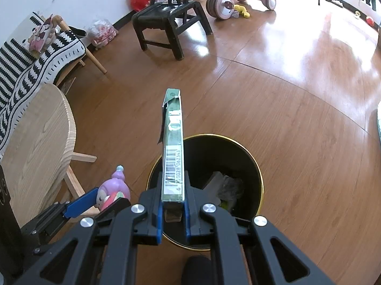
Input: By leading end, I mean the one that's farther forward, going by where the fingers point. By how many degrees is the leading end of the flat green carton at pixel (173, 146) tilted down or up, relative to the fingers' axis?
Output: up by 35°
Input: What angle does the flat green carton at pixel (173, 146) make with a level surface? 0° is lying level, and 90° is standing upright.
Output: 13°
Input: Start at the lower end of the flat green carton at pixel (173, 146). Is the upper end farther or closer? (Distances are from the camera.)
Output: farther
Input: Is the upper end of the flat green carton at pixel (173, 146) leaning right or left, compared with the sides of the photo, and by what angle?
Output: left by 1°
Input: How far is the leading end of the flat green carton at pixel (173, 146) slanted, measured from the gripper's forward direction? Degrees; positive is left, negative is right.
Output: 1
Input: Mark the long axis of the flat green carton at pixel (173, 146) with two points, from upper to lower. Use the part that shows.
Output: (172, 88) and (173, 203)
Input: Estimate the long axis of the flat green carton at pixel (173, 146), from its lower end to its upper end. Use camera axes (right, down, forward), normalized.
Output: [-0.08, -0.78, 0.62]
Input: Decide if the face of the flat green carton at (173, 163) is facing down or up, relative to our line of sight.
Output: up
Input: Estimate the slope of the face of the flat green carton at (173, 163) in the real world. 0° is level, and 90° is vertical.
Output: 24°
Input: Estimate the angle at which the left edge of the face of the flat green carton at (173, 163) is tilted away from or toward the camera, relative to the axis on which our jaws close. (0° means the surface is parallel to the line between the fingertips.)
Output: 0°
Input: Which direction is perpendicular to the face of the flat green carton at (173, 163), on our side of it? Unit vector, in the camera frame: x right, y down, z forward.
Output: [0.09, -0.63, -0.77]
